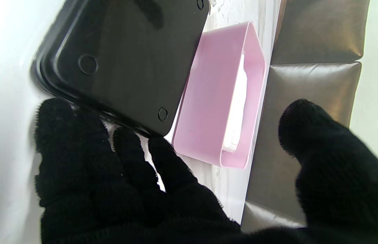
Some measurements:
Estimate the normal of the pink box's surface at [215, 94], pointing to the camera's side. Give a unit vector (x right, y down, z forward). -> [-0.49, -0.21, -0.85]
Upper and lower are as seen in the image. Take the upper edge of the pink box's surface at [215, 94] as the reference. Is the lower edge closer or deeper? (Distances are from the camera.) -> closer
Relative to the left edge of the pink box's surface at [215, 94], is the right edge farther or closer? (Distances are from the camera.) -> closer
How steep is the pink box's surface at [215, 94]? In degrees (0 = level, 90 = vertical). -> 88°
